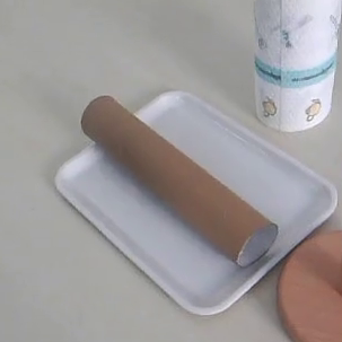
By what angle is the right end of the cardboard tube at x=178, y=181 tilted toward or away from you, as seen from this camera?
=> 35° toward
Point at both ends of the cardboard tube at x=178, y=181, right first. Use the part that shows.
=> x=264, y=254 and x=88, y=105
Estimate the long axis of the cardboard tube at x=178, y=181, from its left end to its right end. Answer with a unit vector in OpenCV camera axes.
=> [0.63, 0.53, -0.57]
